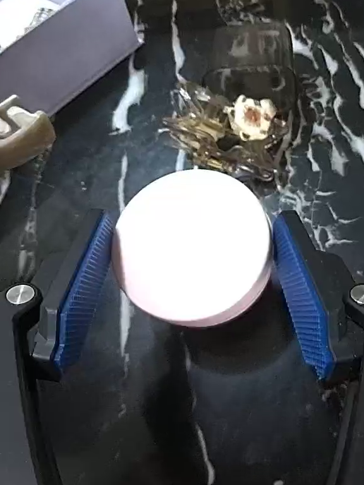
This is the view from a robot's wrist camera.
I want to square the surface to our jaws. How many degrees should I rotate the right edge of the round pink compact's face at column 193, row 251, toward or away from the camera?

turn it 14° away from the camera

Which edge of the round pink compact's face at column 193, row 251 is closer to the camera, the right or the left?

the right edge

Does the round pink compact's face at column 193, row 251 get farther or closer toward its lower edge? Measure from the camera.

closer

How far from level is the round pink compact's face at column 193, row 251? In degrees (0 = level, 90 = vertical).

6°

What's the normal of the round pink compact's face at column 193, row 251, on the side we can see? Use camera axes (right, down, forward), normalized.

x=-0.26, y=-0.29, z=-0.92

